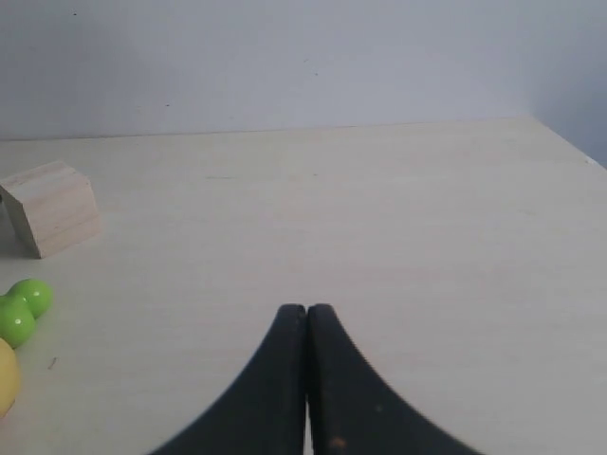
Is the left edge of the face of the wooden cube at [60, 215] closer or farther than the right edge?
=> closer
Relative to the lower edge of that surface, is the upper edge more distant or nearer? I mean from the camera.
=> nearer
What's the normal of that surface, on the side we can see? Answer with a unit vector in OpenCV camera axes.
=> [0.77, 0.30, -0.56]
